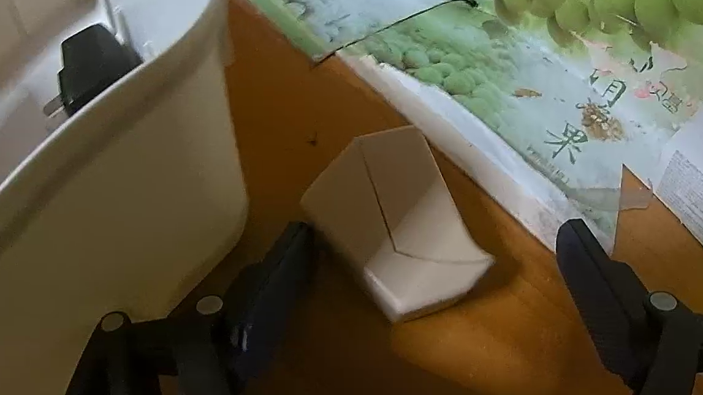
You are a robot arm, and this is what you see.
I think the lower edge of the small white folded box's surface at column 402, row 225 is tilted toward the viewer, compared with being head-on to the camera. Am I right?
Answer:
Yes.
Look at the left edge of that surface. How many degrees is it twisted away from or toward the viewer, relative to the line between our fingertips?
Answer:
7 degrees toward.
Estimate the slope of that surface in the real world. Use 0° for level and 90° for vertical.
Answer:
4 degrees.
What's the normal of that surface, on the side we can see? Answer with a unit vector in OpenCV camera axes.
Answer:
[-0.06, -0.42, -0.90]
